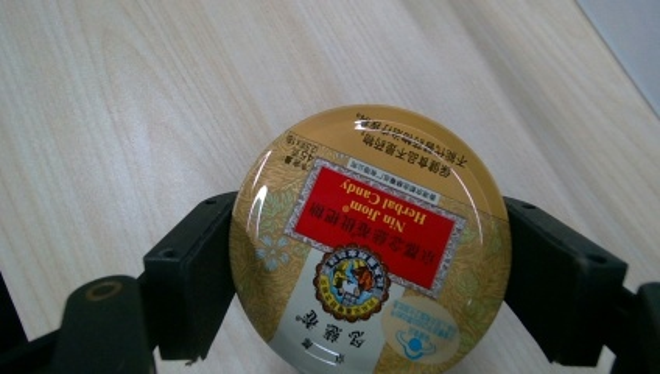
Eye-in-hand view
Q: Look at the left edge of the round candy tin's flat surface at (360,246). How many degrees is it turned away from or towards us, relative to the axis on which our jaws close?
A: 2° away
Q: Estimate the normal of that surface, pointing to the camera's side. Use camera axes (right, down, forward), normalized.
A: x=-0.03, y=-0.07, z=-1.00
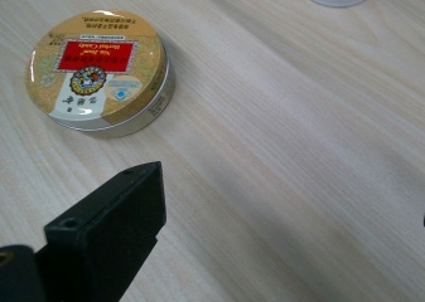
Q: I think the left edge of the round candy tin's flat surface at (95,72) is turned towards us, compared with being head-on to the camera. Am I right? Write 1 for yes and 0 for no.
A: 0
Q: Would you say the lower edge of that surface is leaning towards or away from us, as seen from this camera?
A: towards
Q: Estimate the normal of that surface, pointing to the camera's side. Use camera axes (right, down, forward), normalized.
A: x=-0.20, y=-0.34, z=-0.92
